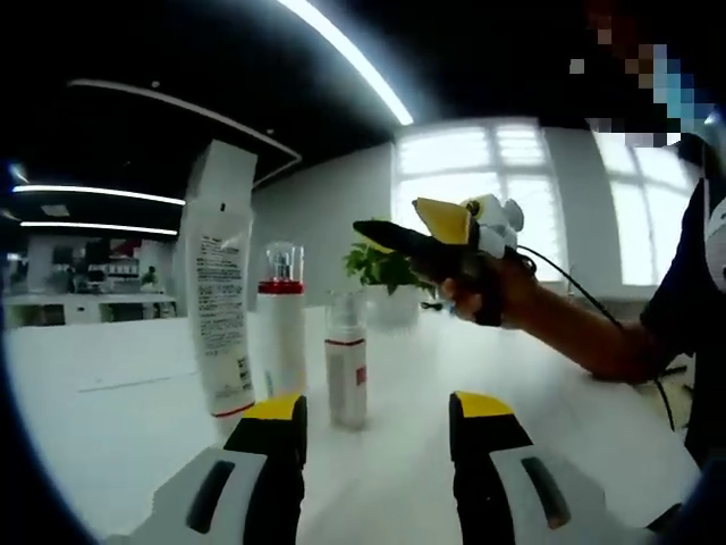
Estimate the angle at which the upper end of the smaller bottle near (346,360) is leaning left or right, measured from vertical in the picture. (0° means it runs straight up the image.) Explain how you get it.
Ends: upper (343,292); lower (350,428)
Result: 3° left
